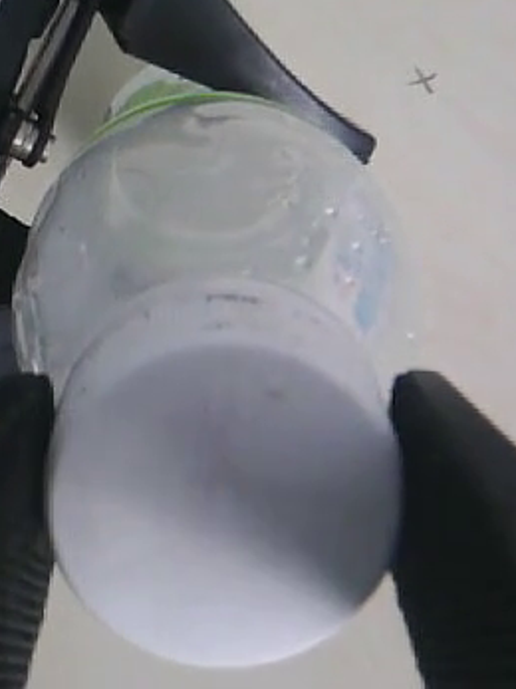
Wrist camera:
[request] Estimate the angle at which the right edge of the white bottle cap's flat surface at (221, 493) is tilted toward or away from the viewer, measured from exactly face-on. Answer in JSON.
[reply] {"direction": "none", "degrees": 0}
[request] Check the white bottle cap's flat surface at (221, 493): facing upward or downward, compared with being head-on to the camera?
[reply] down
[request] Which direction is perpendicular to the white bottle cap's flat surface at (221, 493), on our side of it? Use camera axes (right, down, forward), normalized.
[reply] [0.03, 0.26, -0.96]
